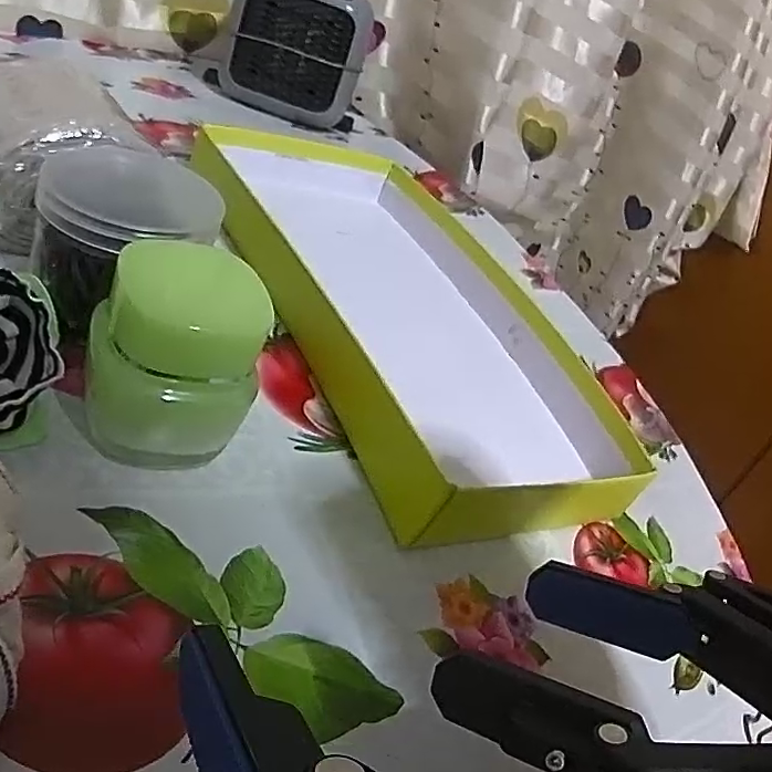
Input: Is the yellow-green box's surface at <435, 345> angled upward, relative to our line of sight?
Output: yes
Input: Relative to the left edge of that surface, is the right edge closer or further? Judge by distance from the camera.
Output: further
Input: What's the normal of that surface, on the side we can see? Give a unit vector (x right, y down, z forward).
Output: (0.44, -0.71, -0.54)
